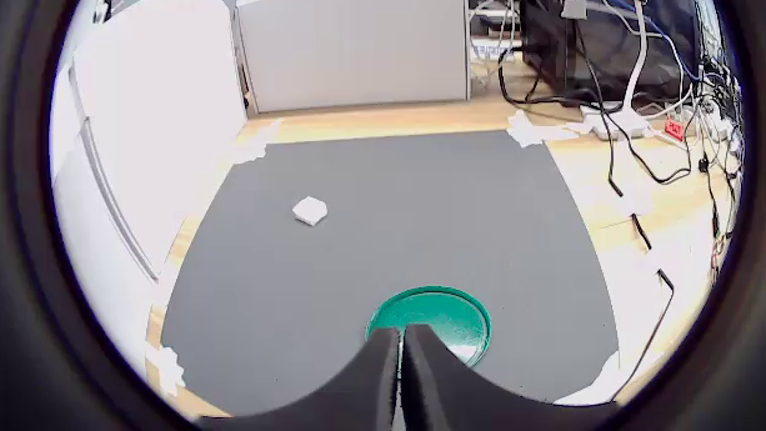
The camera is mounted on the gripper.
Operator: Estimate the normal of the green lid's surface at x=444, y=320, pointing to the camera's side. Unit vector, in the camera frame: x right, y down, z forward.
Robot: (-0.14, -0.69, -0.71)
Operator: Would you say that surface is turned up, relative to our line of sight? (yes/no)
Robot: Yes
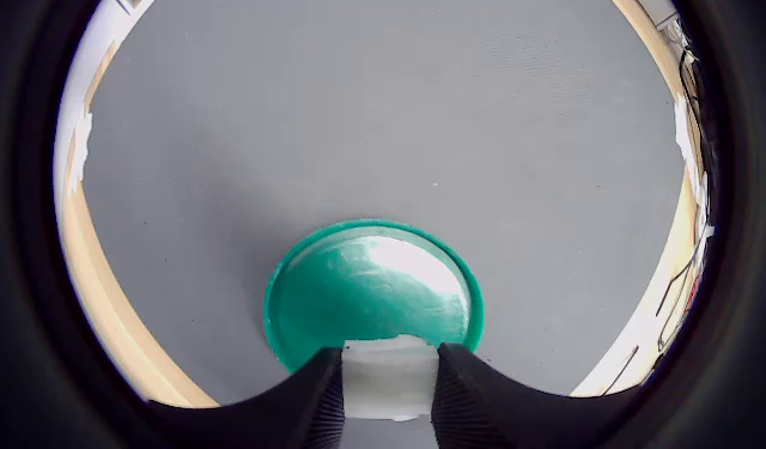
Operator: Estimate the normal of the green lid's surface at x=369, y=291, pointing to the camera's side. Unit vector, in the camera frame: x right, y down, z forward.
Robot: (0.03, 0.05, -1.00)
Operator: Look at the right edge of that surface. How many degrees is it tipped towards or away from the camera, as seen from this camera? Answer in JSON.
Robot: {"direction": "none", "degrees": 0}
